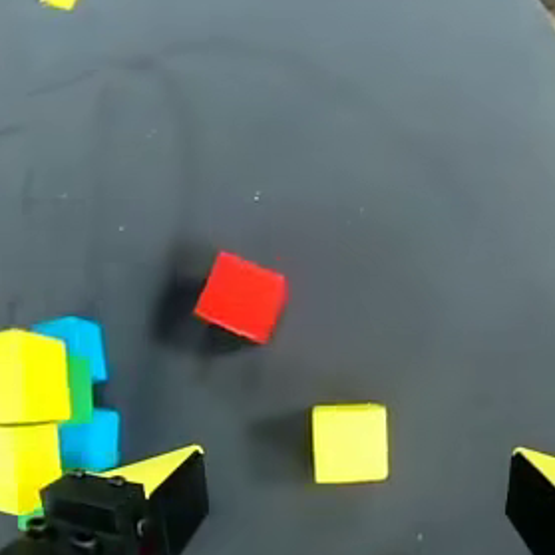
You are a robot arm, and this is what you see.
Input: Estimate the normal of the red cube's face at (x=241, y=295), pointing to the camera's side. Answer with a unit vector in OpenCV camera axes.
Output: (-0.08, -0.26, -0.96)
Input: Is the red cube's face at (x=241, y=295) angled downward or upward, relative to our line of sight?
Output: up
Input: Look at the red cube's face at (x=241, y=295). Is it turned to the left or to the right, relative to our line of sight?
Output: left
